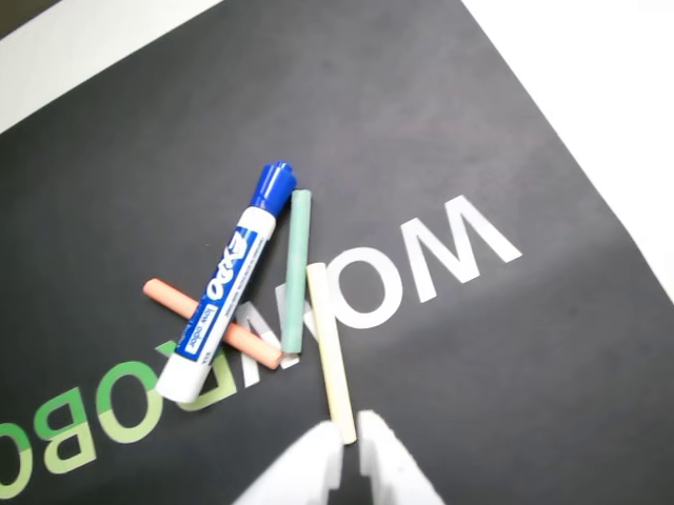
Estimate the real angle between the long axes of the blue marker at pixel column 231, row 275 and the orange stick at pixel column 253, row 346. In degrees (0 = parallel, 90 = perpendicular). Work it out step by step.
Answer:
Ends: lower column 170, row 401; upper column 285, row 163
Axis, upper to lower (right, down, forward): [-0.37, 0.90, -0.24]
Other ends: right column 280, row 363; left column 225, row 329
Other axis, left to right: [0.86, 0.47, -0.18]
Result: 81 deg
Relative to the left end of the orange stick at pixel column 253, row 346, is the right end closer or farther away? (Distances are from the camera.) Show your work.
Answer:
Ends: right column 280, row 363; left column 225, row 329
Axis, left to right (right, down, forward): [0.86, 0.47, -0.18]
Result: closer
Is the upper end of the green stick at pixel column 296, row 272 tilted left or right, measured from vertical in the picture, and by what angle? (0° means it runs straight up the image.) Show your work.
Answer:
Ends: upper column 302, row 189; lower column 290, row 358
Result: right by 4 deg
